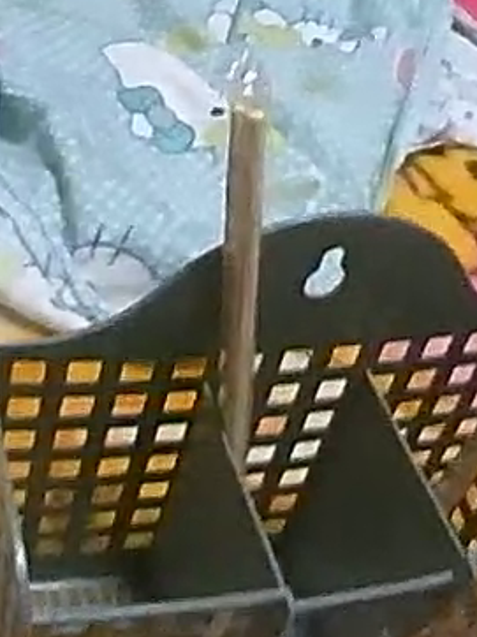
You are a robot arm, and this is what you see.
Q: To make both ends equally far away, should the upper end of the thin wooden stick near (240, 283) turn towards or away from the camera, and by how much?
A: turn it 35 degrees away from the camera
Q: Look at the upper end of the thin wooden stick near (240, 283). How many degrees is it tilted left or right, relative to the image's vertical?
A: 2 degrees right
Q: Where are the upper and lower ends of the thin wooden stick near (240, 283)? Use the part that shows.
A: (246, 88) and (235, 477)
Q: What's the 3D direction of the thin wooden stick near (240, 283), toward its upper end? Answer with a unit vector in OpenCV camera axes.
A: x=0.02, y=-0.82, z=-0.58
